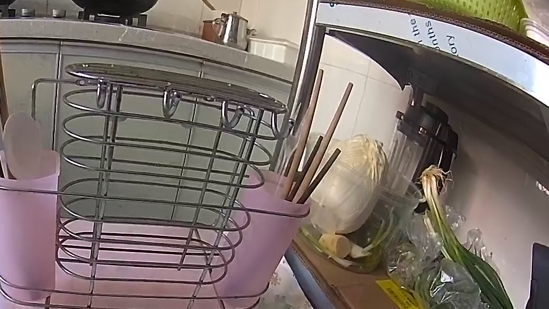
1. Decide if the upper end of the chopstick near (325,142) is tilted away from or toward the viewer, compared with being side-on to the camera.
Away from the viewer.
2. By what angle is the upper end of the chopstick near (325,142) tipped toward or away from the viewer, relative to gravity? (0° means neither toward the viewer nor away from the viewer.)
25 degrees away from the viewer.
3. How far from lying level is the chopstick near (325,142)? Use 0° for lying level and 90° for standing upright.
64 degrees.
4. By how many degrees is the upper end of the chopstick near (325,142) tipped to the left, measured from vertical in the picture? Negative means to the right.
-25
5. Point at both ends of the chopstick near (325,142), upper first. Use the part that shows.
(351,82) and (295,201)
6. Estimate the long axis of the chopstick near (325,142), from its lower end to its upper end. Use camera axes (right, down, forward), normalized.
[0.48, -0.86, 0.18]
